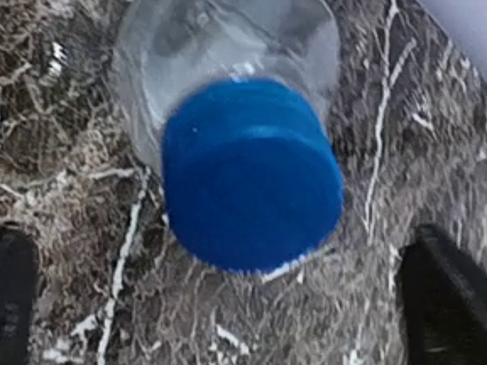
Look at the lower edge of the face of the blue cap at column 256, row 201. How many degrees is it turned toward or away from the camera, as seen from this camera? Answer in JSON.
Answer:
{"direction": "away", "degrees": 35}
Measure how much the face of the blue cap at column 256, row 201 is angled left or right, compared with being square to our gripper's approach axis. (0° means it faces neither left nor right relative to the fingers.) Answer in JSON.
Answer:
{"direction": "right", "degrees": 4}
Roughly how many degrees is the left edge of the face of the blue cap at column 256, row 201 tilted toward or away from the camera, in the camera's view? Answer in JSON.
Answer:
{"direction": "toward", "degrees": 8}
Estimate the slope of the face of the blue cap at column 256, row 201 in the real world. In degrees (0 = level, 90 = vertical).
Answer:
46°
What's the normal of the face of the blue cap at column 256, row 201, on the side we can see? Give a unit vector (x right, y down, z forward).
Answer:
(0.10, 0.54, -0.84)
